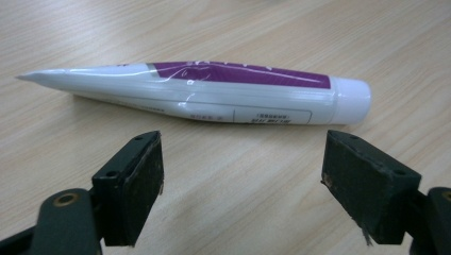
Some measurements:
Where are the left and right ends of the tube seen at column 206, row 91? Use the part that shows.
column 18, row 76 and column 369, row 105

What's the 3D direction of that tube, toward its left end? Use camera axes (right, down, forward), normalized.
(-1.00, -0.08, -0.02)

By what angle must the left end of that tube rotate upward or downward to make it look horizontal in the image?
turn it 5 degrees downward

